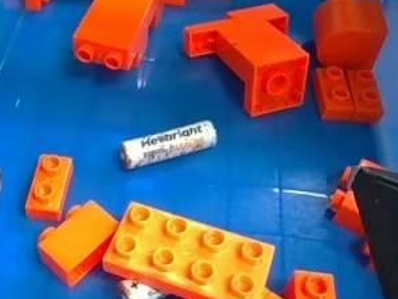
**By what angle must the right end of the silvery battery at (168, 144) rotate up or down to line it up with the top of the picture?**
turn it down by 15°

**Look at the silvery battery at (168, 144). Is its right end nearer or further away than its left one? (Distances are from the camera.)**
further away

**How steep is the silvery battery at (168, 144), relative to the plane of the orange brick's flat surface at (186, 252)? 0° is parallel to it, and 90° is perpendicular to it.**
4°

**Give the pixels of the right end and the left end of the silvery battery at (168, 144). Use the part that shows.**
(215, 132) and (121, 157)

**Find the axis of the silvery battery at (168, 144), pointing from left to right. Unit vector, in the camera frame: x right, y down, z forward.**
(0.88, -0.24, 0.40)

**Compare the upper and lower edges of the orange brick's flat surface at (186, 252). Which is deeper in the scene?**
upper

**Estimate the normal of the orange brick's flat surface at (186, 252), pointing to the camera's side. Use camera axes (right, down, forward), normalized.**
(0.09, -0.65, -0.75)

